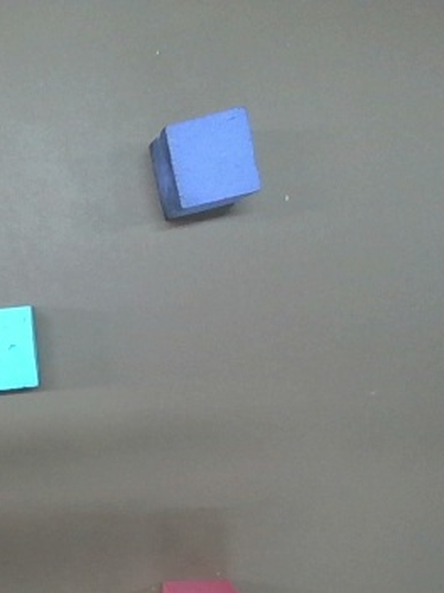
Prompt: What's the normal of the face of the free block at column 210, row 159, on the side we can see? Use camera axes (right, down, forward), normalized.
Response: x=0.21, y=0.04, z=-0.98

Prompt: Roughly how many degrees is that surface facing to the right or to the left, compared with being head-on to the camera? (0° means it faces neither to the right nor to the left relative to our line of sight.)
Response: To the right by 11°

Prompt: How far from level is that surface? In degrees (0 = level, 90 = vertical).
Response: 4°

